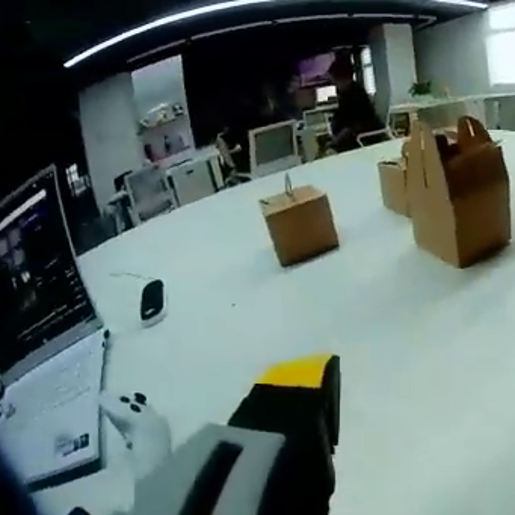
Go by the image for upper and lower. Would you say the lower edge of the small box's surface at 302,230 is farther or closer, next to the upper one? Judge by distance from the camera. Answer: Farther
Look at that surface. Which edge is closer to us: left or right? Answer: Left
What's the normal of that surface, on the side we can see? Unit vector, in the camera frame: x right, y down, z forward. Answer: x=0.12, y=0.36, z=-0.93
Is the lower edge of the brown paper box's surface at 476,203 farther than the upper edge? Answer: Yes
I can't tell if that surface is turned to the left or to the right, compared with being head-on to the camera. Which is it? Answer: Right
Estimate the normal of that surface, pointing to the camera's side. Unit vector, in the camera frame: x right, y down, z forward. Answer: x=0.08, y=0.33, z=-0.94
